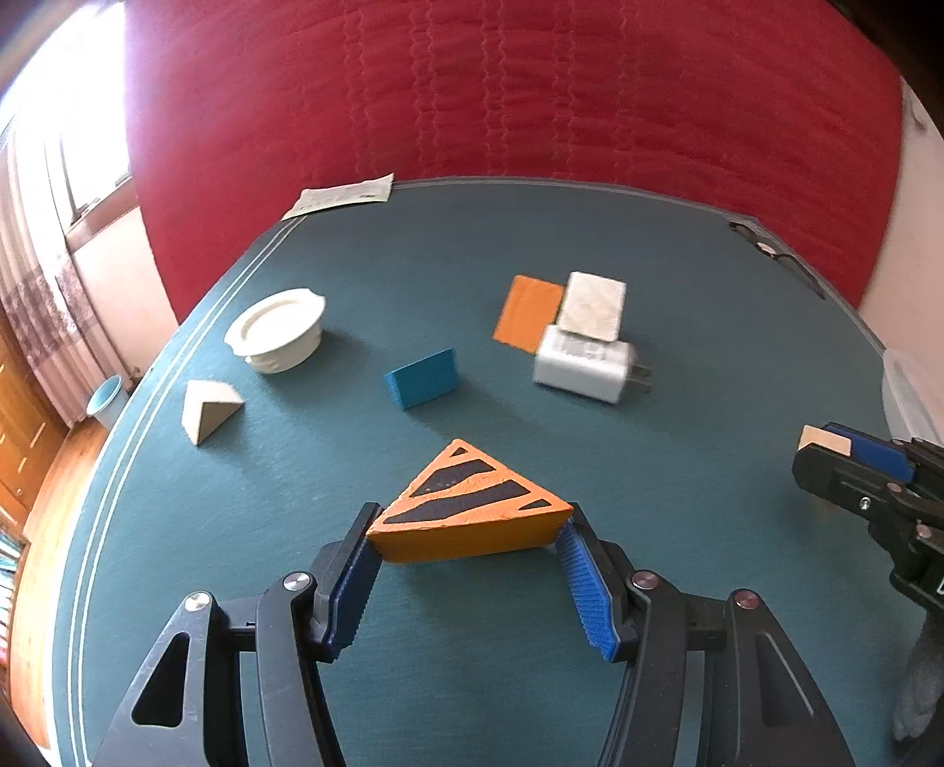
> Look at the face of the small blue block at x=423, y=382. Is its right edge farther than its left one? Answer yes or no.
yes
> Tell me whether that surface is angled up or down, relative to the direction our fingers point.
down
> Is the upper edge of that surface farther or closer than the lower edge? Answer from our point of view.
closer
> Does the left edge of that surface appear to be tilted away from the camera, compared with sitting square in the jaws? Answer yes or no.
no
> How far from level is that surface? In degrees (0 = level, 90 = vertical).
89 deg
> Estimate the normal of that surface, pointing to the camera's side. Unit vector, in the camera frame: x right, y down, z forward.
x=0.51, y=0.59, z=-0.63
